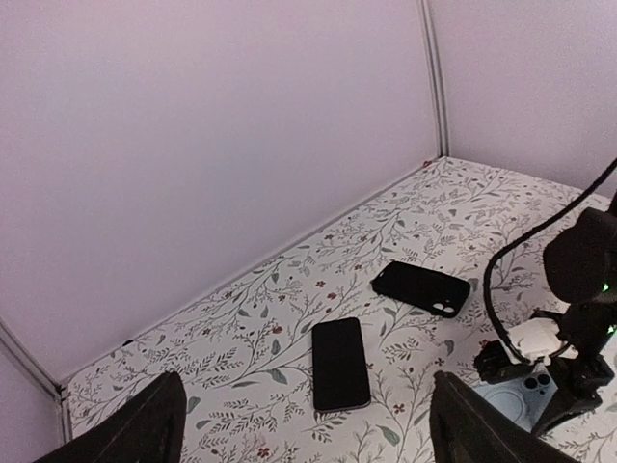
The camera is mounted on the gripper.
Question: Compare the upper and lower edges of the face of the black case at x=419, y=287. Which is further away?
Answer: The upper edge

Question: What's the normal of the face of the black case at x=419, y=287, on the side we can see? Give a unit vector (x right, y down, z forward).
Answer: x=-0.21, y=-0.82, z=-0.53

